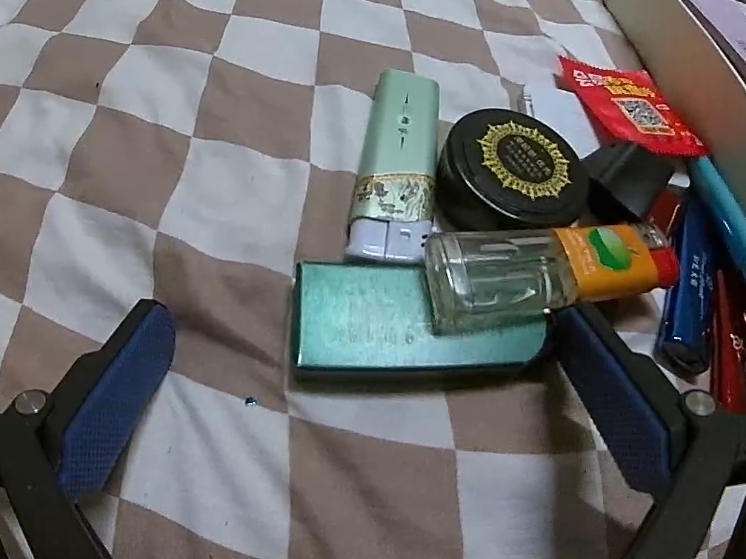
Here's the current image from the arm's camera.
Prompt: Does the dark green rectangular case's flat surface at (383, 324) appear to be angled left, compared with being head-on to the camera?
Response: No.

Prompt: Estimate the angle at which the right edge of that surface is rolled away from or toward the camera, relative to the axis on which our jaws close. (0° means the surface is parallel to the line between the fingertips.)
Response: Away from the camera by 7°.

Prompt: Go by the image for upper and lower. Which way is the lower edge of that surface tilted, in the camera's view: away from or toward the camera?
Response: Toward the camera.

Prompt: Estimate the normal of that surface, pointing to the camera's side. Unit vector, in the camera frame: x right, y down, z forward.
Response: (0.15, -0.40, -0.90)

